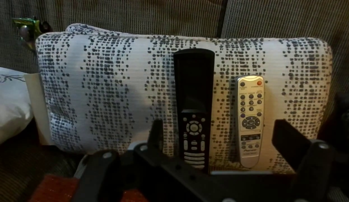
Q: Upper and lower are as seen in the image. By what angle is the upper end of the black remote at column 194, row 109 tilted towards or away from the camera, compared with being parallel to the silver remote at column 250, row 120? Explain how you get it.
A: Ends: upper column 193, row 48; lower column 194, row 172
Axis, lower to upper (right, down, forward): (-0.04, -0.95, -0.32)
Other ends: upper column 251, row 75; lower column 249, row 168
Other axis, lower to upper: (-0.06, -0.97, -0.22)
Result: Towards by 6 deg.
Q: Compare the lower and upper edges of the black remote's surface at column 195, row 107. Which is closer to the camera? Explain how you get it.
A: Normal (right, down, forward): (-0.14, 0.33, -0.93)
Result: Upper.
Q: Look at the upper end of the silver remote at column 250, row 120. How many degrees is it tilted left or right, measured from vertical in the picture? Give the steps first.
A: Ends: upper column 251, row 75; lower column 249, row 168
Result: Right by 1 deg.
